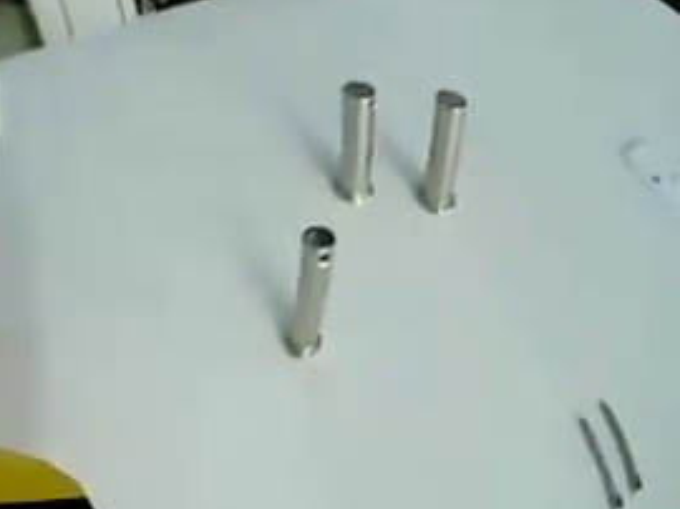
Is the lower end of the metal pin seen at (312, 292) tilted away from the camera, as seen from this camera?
Yes.
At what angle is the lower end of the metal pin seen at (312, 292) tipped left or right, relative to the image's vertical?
10° left.
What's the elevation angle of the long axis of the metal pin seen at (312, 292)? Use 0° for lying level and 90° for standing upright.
88°.
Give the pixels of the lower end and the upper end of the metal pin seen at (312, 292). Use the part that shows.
(299, 357) and (321, 227)
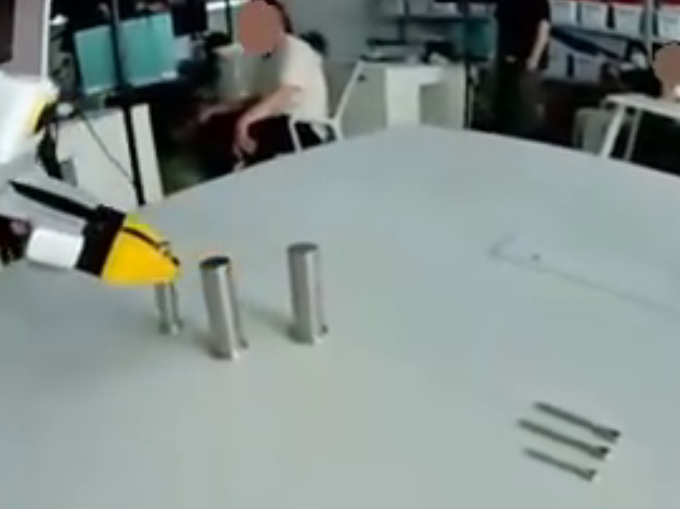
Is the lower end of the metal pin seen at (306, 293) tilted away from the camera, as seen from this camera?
Yes.
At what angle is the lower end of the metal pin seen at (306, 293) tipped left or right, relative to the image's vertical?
5° right.
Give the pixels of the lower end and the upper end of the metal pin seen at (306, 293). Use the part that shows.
(310, 344) and (302, 243)
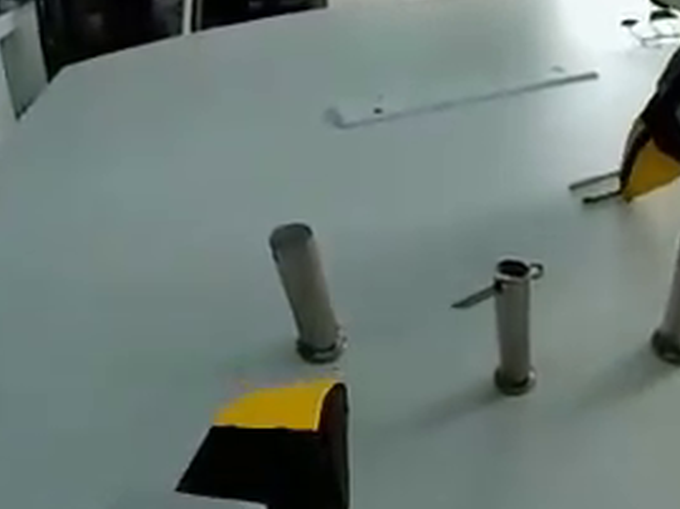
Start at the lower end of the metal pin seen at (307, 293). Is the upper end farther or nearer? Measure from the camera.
Nearer.
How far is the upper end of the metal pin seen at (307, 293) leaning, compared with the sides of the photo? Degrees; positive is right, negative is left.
-16
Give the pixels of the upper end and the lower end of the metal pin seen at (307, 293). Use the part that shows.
(289, 224) and (328, 362)
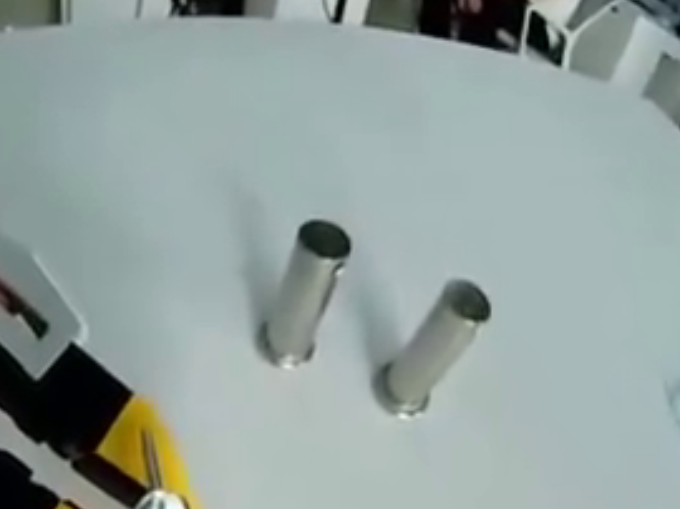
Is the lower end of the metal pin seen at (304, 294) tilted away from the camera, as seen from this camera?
Yes.
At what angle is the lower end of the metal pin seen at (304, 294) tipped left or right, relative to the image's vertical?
21° left.
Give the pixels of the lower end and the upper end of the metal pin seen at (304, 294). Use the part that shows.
(275, 365) and (330, 222)
